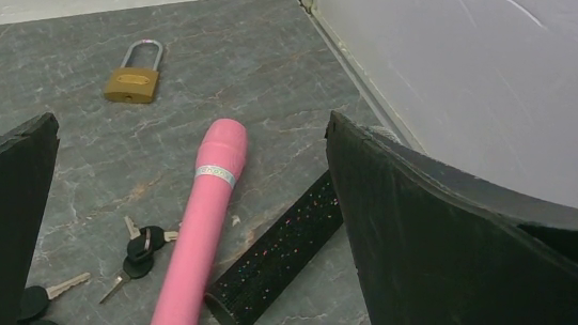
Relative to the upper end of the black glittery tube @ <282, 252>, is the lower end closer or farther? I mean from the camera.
Closer
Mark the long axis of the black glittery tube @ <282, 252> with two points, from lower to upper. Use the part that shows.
<217, 321> and <343, 185>
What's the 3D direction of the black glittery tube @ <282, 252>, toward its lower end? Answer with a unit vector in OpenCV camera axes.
[-0.61, 0.57, -0.55]
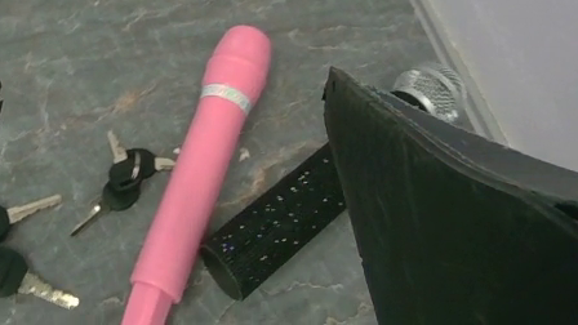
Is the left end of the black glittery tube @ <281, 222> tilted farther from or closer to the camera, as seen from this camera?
Closer to the camera
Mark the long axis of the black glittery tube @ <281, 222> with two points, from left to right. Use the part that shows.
<214, 280> and <346, 165>
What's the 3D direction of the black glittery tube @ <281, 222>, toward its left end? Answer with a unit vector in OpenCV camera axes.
[-0.68, 0.56, -0.47]
